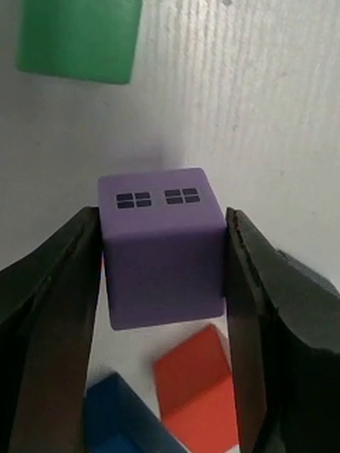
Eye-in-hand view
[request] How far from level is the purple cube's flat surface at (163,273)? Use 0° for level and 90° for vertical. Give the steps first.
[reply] Normal (right, down, forward): (0.10, 0.52, -0.85)
Up: (0.14, 0.45, -0.88)
Result: 5 degrees
